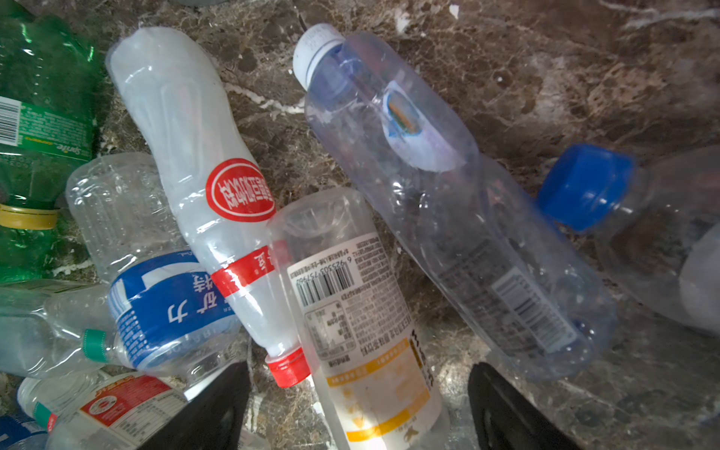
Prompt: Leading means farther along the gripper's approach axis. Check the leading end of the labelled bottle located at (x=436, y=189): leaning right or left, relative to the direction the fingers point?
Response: Left

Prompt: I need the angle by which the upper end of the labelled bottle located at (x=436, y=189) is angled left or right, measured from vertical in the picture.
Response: Left by 40°

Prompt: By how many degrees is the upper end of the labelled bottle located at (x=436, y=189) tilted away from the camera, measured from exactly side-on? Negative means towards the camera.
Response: 15

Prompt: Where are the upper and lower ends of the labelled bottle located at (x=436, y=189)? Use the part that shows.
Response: (x=305, y=32) and (x=583, y=368)

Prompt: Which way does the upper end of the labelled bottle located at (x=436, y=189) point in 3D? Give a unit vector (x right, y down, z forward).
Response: x=-0.59, y=-0.77, z=0.24

